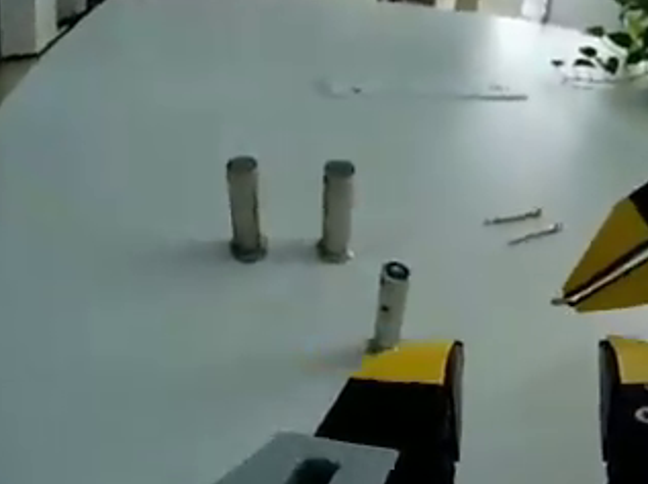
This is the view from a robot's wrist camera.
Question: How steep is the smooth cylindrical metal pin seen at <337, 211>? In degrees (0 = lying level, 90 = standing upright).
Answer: 88°

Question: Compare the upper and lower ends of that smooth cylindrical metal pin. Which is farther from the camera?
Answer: lower

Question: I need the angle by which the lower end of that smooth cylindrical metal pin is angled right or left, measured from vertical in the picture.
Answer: left by 4°

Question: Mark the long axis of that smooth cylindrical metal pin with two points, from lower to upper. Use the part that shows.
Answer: <334, 261> and <341, 160>

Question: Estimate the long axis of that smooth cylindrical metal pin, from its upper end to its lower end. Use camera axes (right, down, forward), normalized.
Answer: (-0.04, 0.76, 0.65)

